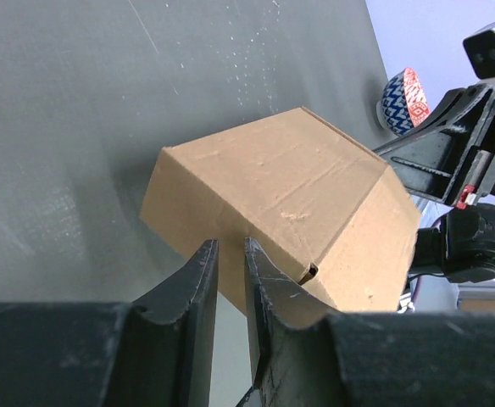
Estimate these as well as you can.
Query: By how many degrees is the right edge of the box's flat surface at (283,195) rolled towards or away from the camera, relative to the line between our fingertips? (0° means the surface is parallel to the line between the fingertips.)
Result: Away from the camera by 24°
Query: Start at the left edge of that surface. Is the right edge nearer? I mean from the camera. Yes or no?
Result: No
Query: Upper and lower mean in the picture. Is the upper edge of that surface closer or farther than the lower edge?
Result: Farther
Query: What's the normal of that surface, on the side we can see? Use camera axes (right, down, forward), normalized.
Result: (0.42, -0.69, -0.59)
